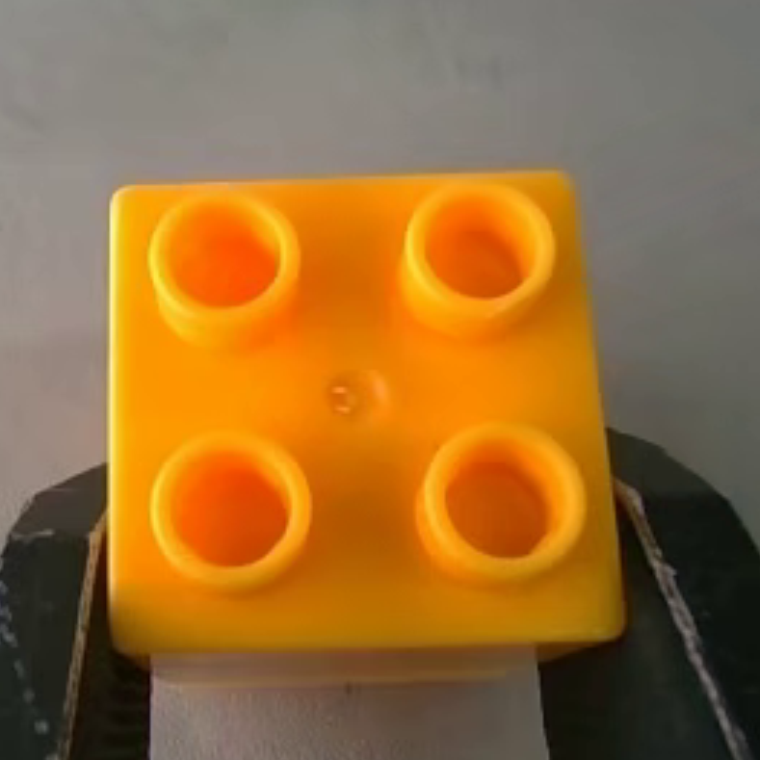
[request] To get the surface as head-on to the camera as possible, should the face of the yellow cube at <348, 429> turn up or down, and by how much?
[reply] turn it 17 degrees down
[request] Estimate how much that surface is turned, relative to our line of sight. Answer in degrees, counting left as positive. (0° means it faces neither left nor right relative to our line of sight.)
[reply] -3
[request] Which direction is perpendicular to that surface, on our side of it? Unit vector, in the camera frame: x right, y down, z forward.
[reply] x=0.08, y=-0.34, z=-0.94
